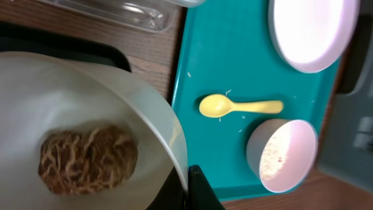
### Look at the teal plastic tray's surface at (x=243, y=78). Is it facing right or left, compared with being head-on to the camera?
right

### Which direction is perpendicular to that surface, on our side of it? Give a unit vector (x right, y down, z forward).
x=0.38, y=0.19, z=-0.90

